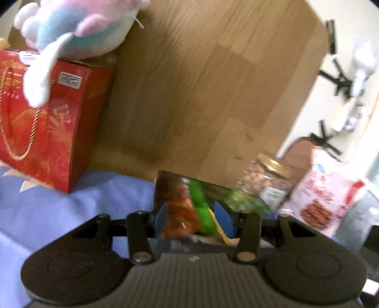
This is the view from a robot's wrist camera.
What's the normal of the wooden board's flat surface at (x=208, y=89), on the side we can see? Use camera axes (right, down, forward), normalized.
(0.12, 0.50, -0.86)
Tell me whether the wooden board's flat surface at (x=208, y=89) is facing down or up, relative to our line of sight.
Down
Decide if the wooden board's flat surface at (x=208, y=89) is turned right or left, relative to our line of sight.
Right
